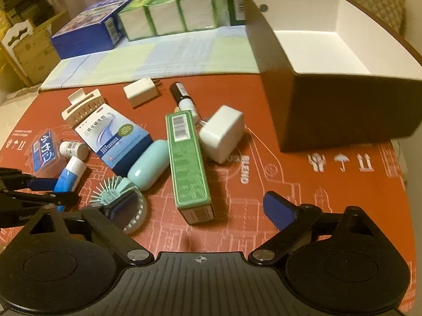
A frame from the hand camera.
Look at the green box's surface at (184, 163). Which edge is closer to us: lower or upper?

Lower.

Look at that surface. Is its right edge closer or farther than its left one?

Closer.

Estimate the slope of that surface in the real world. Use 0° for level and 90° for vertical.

1 degree.

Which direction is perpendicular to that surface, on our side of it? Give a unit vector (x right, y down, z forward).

x=-0.11, y=-0.55, z=-0.83

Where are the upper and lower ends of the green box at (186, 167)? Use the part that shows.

(177, 110) and (196, 224)

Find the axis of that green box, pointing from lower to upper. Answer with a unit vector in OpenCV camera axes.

x=-0.21, y=-0.82, z=0.54

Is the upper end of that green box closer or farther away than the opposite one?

Farther away.

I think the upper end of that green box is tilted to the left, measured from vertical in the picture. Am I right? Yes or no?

Yes.

